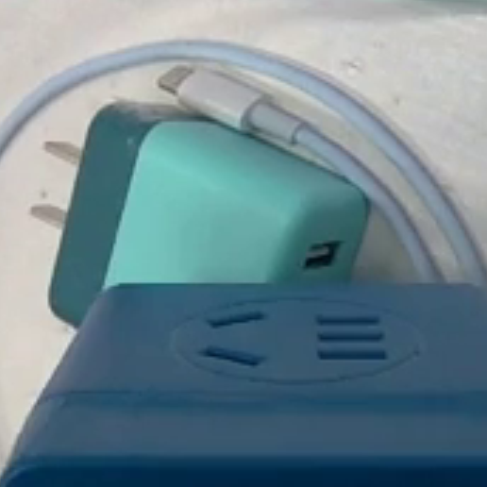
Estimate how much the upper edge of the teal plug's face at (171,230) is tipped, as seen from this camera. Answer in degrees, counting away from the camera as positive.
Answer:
-5
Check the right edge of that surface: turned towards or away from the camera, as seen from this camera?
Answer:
Towards.
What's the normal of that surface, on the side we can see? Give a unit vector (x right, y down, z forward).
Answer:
(-0.49, 0.07, -0.87)
